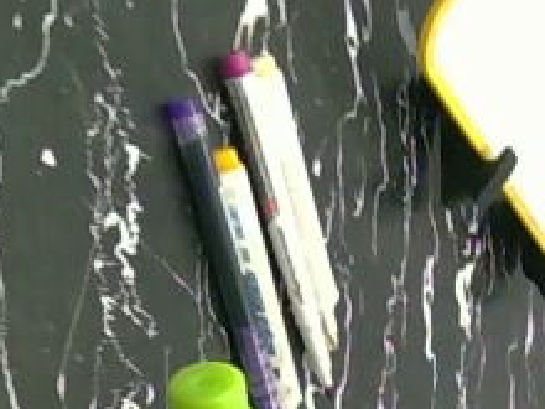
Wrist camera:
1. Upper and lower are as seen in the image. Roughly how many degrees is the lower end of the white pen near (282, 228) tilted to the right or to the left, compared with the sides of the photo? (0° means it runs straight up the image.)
16° right.
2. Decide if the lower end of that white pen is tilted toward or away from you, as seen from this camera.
Away.
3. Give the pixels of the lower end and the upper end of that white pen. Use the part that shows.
(328, 387) and (232, 53)
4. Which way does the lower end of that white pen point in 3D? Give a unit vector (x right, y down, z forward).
x=0.28, y=0.92, z=0.26
